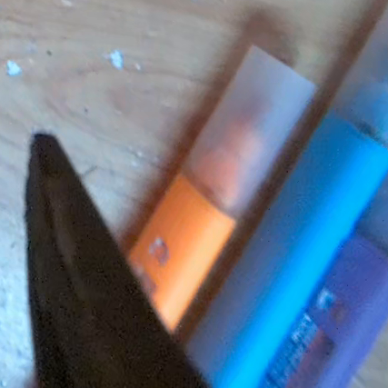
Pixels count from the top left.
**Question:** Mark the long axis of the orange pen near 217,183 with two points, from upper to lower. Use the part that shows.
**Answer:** 284,64 and 147,309

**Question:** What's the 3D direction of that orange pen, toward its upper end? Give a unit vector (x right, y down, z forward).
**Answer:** [0.56, -0.81, -0.16]

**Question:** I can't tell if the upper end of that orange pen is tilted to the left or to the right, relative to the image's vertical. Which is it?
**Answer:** Right

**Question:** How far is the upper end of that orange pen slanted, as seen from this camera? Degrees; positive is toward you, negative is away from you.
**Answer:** 8

